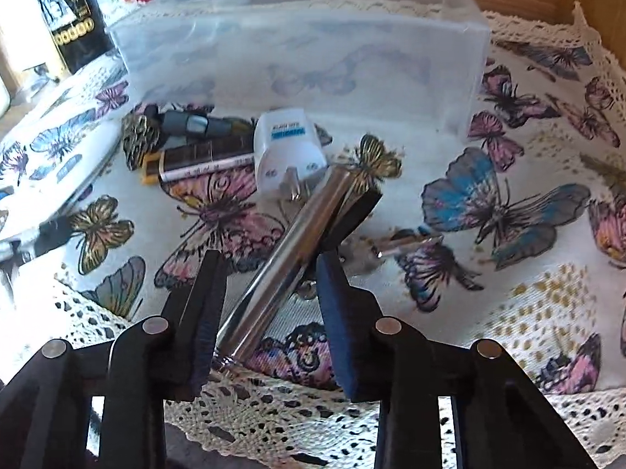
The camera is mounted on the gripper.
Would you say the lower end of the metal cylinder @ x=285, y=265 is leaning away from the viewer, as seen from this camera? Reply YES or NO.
NO
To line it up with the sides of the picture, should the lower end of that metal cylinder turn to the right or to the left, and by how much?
turn it to the right by 33°
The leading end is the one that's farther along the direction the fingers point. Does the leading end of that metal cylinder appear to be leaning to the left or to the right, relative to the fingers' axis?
to the right
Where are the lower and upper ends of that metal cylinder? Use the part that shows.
x=222, y=360 and x=344, y=168
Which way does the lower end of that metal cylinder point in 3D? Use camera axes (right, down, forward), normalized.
(-0.47, 0.78, -0.42)
